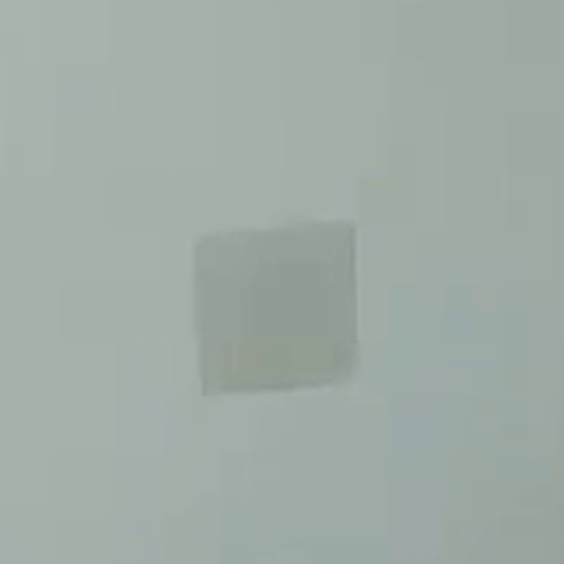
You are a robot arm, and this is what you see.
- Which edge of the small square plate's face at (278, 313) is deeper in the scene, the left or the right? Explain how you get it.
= Normal (right, down, forward): [0.39, 0.01, -0.92]
Result: Right.
